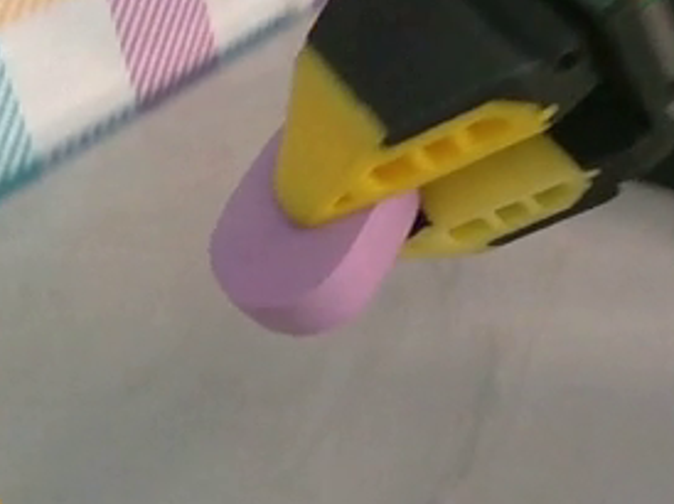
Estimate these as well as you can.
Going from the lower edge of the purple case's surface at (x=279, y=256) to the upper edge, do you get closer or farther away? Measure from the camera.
farther away
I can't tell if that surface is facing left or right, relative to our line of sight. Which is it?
left
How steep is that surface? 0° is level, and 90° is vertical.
28 degrees
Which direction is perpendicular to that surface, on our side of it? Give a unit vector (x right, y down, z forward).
(-0.46, -0.50, -0.74)
